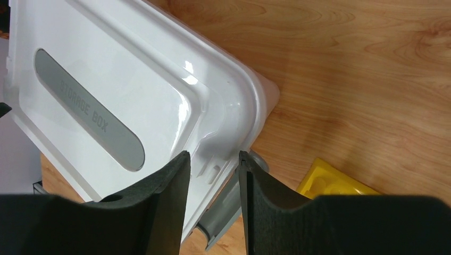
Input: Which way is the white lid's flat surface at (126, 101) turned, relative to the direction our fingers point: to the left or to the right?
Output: Left.
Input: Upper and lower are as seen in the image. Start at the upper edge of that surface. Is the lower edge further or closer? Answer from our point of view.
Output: Further.
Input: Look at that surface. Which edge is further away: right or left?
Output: Left.
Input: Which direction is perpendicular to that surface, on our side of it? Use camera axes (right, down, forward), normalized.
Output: (-0.46, 0.20, -0.87)
